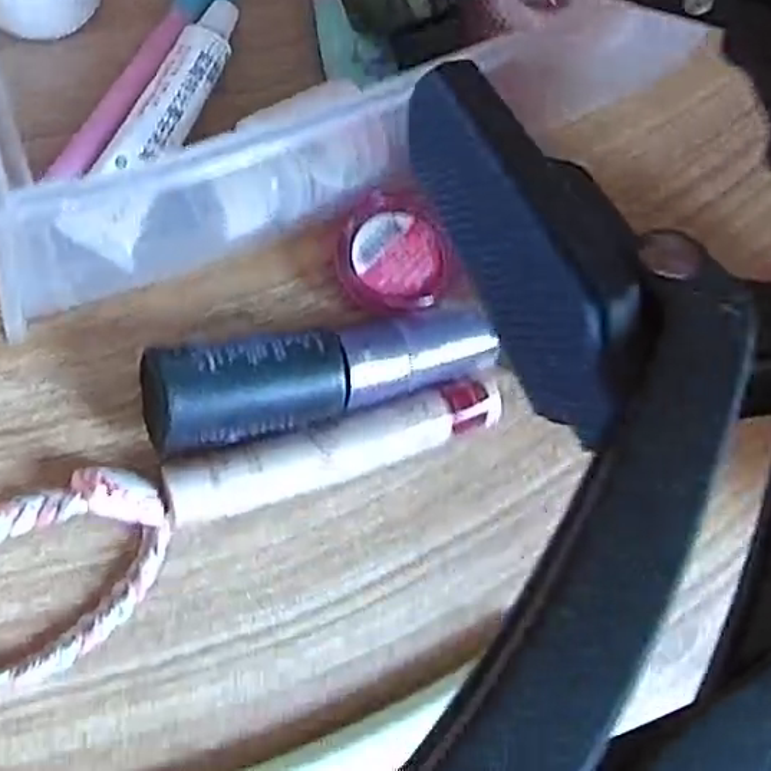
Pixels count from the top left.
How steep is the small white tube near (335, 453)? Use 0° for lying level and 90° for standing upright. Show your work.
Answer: Ends: right (499, 393); left (165, 496)
Axis, left to right (right, down, forward): x=0.89, y=-0.27, z=0.37
Up: x=0.31, y=-0.25, z=-0.92
Result: 0 degrees
